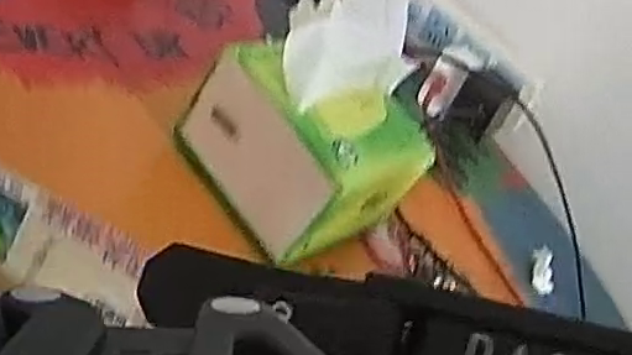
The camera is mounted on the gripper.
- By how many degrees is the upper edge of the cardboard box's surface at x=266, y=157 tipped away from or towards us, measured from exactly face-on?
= towards us by 7°
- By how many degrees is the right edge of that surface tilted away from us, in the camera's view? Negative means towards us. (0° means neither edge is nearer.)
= -31
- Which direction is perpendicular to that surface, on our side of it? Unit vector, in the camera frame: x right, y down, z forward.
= [-0.47, 0.12, -0.87]
